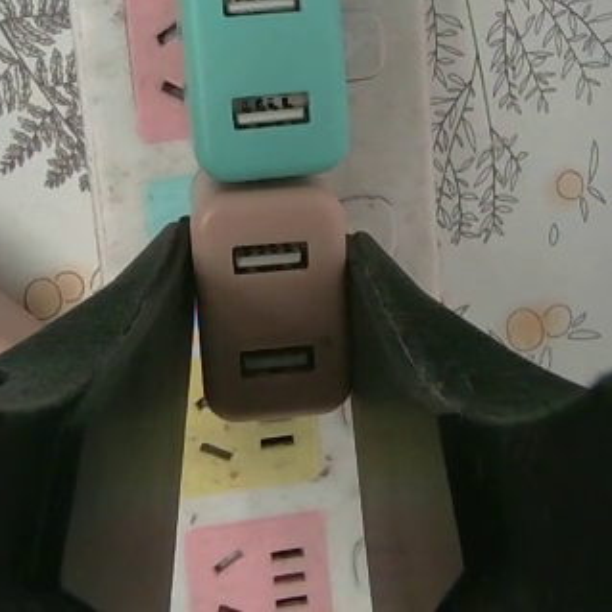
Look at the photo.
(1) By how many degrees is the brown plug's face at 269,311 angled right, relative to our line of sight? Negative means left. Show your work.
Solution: Normal (right, down, forward): x=0.14, y=0.31, z=-0.94
Result: 6
